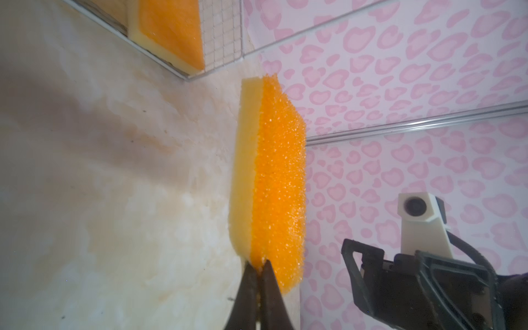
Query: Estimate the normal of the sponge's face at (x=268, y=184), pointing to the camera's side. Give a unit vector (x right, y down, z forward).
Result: [0.88, -0.04, -0.48]
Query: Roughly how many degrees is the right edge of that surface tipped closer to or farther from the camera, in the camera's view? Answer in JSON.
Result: {"direction": "farther", "degrees": 63}
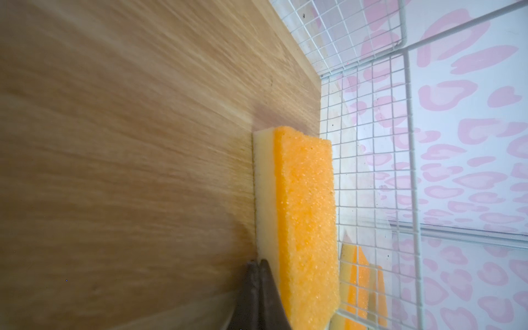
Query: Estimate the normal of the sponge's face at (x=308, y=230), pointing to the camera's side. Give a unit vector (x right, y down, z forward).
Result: [0.75, -0.07, -0.66]
